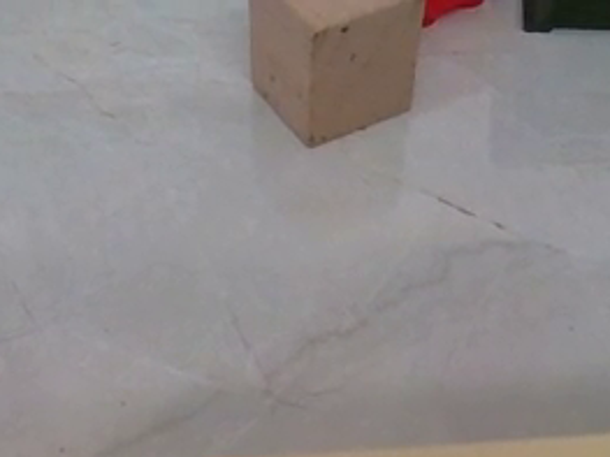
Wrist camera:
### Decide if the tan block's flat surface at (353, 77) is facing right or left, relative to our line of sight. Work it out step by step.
Normal (right, down, forward): (0.48, 0.59, -0.65)
Result: Right.

